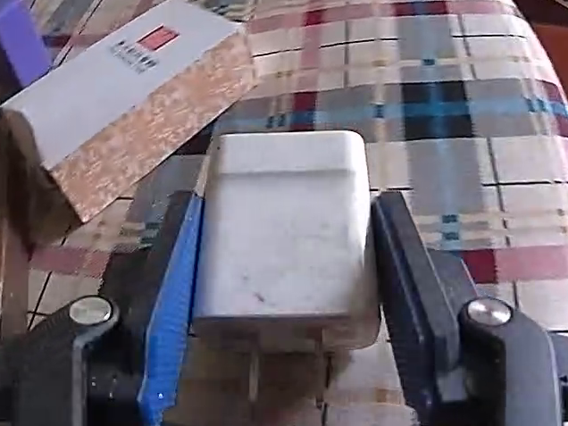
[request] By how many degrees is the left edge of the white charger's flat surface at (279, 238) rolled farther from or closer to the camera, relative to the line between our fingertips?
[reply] 3° farther
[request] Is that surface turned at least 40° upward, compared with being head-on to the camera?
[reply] No
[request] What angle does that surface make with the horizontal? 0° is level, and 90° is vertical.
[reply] 7°
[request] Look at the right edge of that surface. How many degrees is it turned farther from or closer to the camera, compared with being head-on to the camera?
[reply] 3° closer
